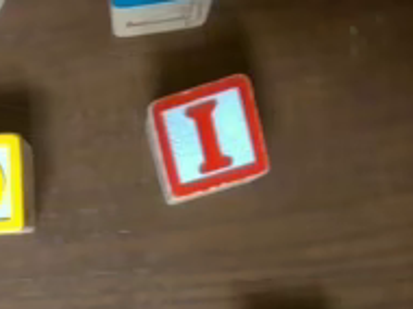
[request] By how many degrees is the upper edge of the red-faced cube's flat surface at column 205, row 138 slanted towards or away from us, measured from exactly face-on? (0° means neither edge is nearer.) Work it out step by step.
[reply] Normal (right, down, forward): [0.10, -0.11, -0.99]
Result: away from us by 7 deg
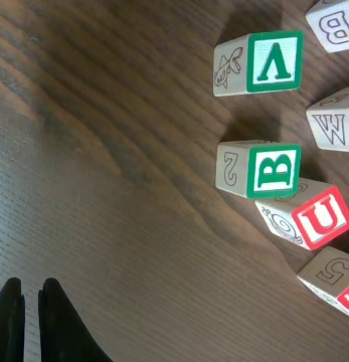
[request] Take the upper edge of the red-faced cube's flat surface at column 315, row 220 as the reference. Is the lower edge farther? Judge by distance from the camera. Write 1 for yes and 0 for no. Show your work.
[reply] Normal (right, down, forward): [0.42, 0.19, -0.89]
Result: 1
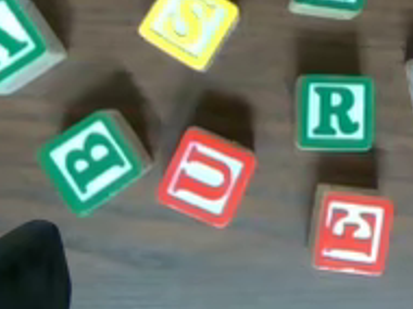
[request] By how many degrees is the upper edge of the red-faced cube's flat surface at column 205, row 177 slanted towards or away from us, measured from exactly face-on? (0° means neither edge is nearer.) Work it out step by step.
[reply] Normal (right, down, forward): [-0.07, 0.08, -0.99]
Result: towards us by 6 deg
